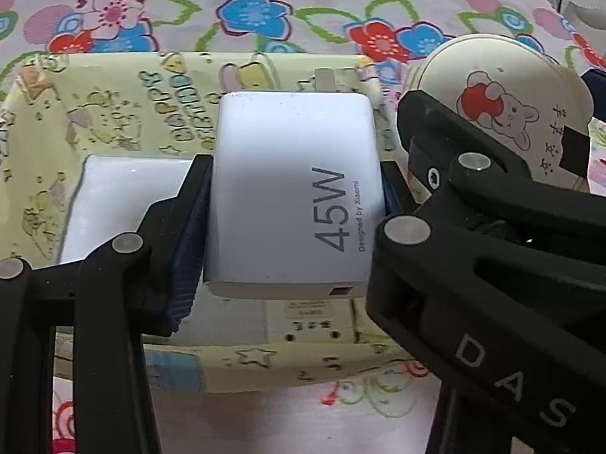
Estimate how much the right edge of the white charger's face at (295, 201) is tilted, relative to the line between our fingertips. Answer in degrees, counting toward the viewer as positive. 1
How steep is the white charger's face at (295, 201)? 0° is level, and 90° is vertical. 9°
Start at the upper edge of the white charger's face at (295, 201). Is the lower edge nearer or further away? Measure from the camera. nearer
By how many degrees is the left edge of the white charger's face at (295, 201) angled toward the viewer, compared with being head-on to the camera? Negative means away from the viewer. 0
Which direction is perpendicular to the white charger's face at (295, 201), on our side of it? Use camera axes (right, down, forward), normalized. x=0.02, y=-0.27, z=-0.96
